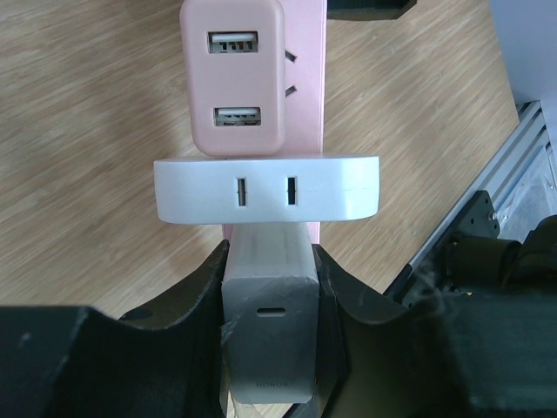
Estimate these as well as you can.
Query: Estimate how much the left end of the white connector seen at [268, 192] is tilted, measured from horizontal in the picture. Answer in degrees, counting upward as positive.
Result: 0
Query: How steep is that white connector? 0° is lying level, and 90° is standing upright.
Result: 32°.
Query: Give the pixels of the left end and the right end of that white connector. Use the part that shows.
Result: [155, 193] and [379, 192]
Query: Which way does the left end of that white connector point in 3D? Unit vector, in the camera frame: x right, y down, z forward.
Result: (-1.00, 0.00, -0.01)
